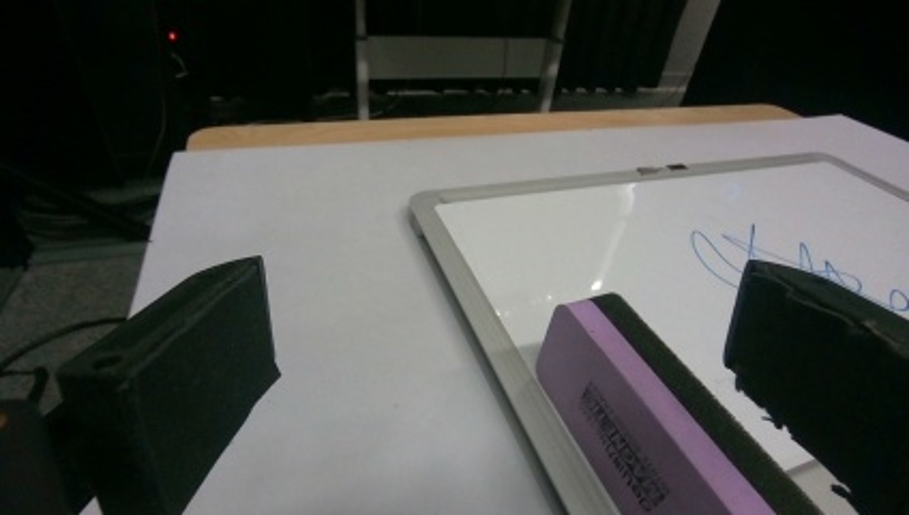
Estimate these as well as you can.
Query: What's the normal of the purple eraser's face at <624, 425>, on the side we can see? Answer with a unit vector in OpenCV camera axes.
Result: x=-0.92, y=0.13, z=-0.38
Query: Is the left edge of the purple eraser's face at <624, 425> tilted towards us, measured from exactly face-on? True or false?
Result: false
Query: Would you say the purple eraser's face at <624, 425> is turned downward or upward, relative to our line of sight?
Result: down
